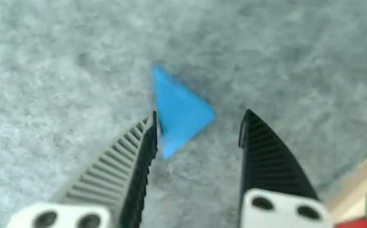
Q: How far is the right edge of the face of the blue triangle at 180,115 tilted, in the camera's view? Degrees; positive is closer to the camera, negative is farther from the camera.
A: 4
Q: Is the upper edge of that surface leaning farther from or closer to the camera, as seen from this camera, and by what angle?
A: 33 degrees closer
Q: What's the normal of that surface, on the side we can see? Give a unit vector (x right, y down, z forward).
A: [-0.04, 0.54, -0.84]
